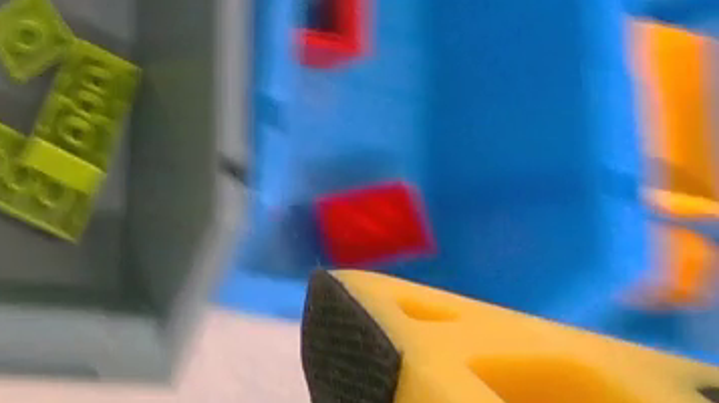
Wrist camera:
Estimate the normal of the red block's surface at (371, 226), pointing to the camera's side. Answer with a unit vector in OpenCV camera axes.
[0.47, -0.09, -0.88]
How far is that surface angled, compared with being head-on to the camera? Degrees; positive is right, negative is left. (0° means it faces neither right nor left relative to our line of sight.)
29
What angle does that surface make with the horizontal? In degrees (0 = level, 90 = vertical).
3°
